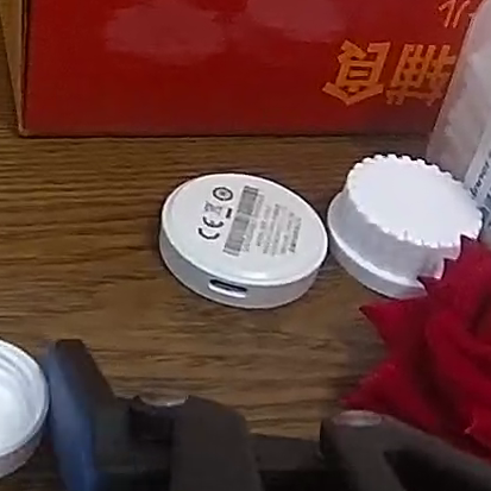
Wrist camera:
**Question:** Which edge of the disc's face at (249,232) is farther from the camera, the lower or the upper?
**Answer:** Upper.

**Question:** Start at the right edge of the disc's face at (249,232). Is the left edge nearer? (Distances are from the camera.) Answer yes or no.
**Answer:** Yes.

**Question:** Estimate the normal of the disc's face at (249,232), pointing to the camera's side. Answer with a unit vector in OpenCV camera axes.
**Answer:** (0.21, -0.74, -0.64)

